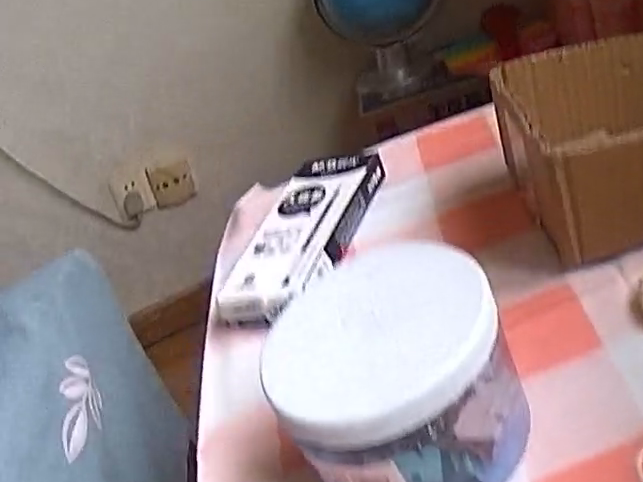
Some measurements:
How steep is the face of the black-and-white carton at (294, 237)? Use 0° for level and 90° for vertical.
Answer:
3 degrees
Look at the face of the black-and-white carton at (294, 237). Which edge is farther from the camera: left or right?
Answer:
The left edge
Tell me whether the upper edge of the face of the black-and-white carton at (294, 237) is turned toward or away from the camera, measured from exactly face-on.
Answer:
Away from the camera
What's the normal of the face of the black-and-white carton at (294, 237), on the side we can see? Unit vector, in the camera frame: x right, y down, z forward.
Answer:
x=-0.34, y=-0.80, z=-0.49
